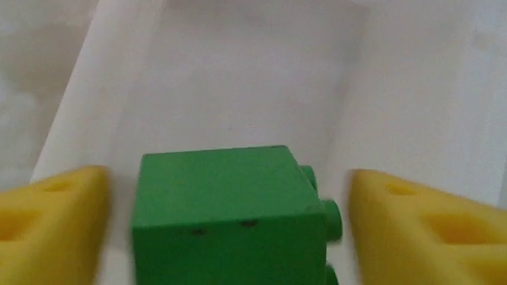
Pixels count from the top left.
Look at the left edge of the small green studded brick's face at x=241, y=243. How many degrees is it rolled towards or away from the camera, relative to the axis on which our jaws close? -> 2 deg towards.
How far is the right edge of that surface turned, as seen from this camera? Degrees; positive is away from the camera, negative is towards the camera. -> 5
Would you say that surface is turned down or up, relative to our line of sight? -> Down.
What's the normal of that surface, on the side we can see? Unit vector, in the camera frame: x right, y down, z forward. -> x=0.10, y=0.34, z=-0.93
